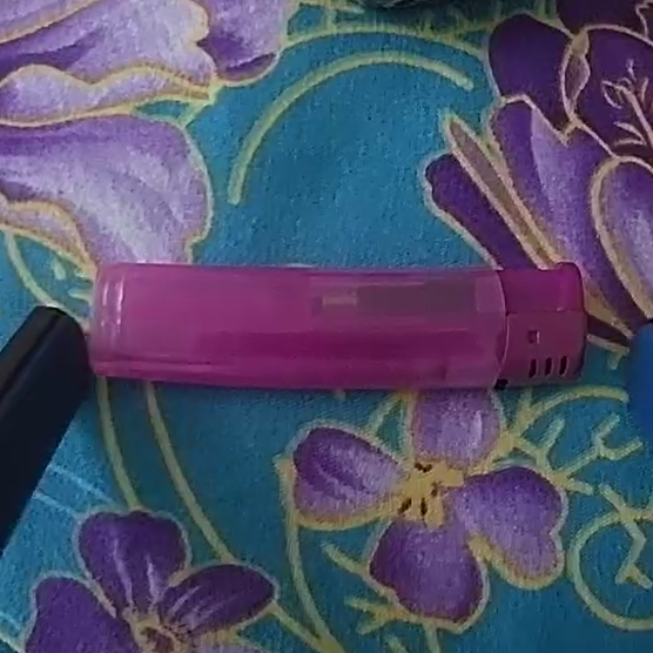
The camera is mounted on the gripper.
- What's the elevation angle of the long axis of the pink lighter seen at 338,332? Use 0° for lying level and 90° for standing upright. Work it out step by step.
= Ends: left 88,325; right 588,321
Axis, right to left (right, down, forward): (-1.00, 0.01, 0.03)
Up: (-0.05, -0.17, -0.98)
Result: 1 deg.
